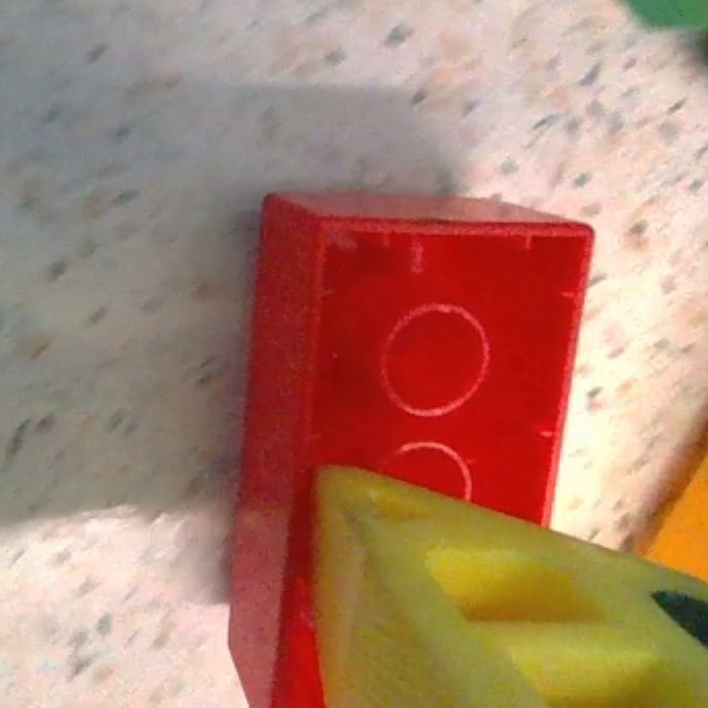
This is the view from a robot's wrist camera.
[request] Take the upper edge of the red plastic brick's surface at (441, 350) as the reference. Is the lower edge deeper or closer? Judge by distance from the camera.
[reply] Deeper.
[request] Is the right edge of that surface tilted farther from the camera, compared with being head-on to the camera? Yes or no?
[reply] Yes.
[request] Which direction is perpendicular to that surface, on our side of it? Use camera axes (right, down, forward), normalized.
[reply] x=0.33, y=0.34, z=-0.88
